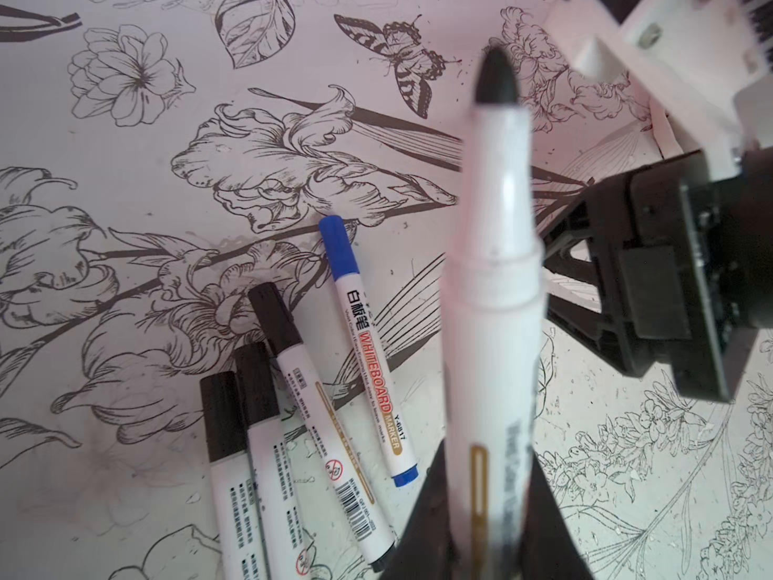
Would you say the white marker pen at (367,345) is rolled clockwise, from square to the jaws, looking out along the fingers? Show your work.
Ends: upper (328,216); lower (407,483)
Axis, lower to upper (right, down, forward): x=-0.31, y=-0.92, z=0.24
Fingers: x=0.22, y=-0.52, z=0.82
Result: No.

